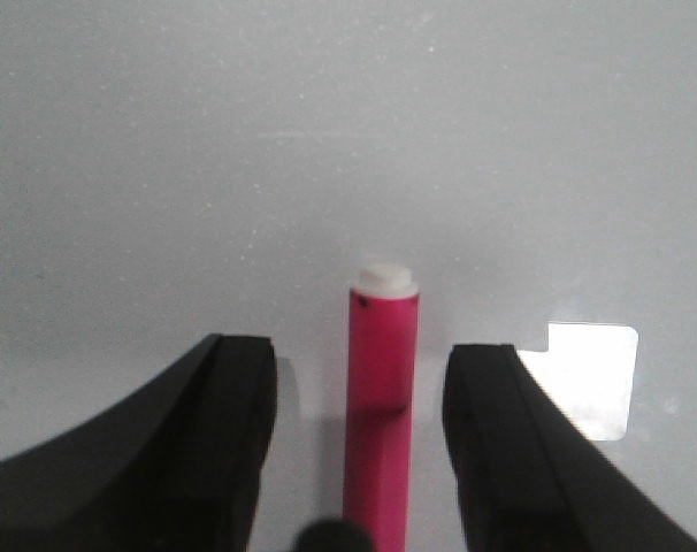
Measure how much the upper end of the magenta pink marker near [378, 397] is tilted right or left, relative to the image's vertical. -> 1° right
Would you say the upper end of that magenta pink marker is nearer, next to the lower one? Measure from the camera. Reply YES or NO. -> YES
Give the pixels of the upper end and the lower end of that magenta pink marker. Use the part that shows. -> [380, 263] and [375, 551]
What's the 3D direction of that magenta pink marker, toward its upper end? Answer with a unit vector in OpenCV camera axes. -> (0.01, -0.98, -0.22)
